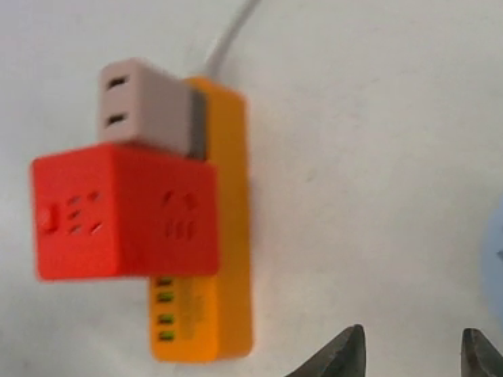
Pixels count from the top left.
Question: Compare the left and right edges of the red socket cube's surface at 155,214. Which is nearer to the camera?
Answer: Left

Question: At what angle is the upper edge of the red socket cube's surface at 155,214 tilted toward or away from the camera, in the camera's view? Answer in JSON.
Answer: {"direction": "away", "degrees": 7}

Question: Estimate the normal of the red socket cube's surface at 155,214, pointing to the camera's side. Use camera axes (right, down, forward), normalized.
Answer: x=0.73, y=-0.12, z=-0.67

